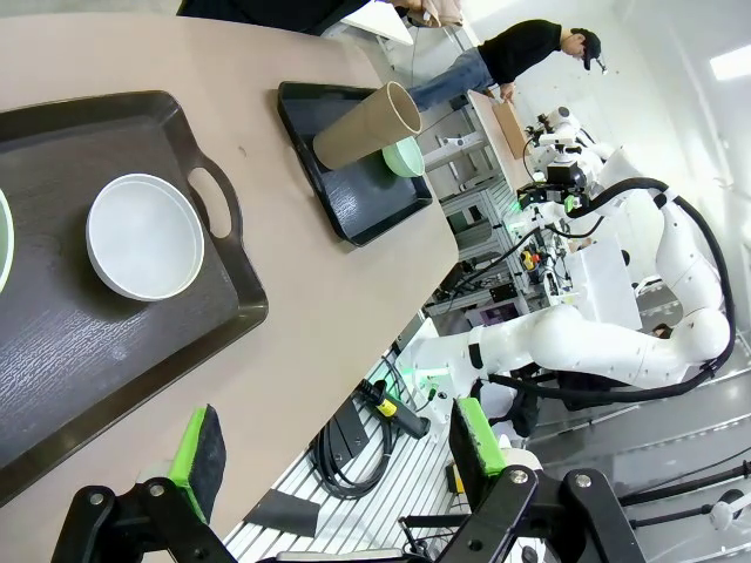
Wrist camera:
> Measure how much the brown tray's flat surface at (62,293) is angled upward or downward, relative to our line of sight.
15° up
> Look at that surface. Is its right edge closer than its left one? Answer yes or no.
No
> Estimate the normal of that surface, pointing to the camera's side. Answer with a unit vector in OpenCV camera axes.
(0.80, -0.28, -0.54)
